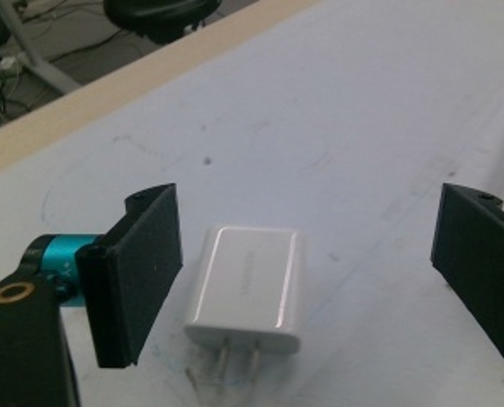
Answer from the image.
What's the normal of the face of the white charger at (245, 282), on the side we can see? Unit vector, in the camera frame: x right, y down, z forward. (-0.08, -0.61, -0.79)
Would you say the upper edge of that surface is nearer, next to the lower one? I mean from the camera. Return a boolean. false
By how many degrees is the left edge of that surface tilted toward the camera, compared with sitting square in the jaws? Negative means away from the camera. -2
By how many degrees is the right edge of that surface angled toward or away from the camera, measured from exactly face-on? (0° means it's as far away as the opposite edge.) 6° toward
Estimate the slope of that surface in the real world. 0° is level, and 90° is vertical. 0°
